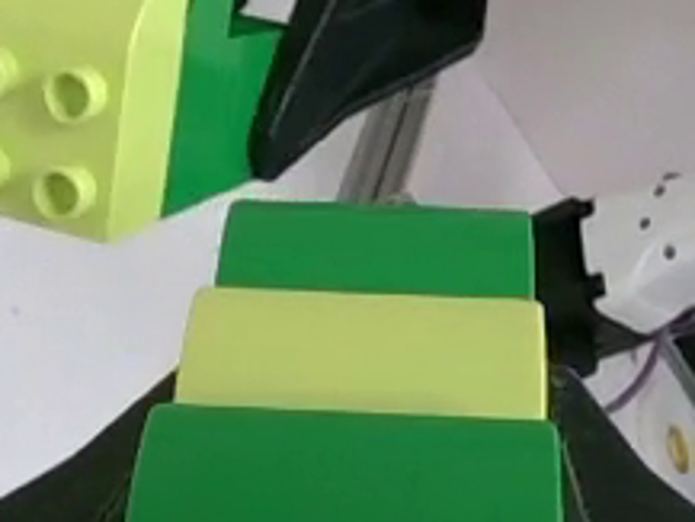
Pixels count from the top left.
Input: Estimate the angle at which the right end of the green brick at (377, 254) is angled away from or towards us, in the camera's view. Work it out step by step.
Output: Ends: right (534, 260); left (219, 248)
Axis, left to right (right, down, forward): [1.00, 0.04, -0.07]
Result: 3 deg towards us.
